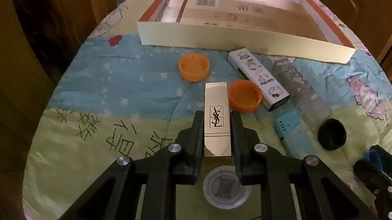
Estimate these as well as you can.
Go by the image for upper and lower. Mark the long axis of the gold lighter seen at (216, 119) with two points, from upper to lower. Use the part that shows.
(216, 82) and (217, 156)
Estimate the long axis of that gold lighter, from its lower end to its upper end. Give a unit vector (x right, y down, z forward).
(0.07, -0.88, 0.46)
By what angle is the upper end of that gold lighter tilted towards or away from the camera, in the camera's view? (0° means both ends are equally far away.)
away from the camera by 26°
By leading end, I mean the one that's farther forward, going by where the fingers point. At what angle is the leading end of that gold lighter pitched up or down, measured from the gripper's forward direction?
up by 34°
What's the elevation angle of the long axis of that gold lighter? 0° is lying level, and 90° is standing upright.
2°
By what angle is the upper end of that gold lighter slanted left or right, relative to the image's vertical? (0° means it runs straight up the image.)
0°
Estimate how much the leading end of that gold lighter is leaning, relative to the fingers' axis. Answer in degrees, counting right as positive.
0
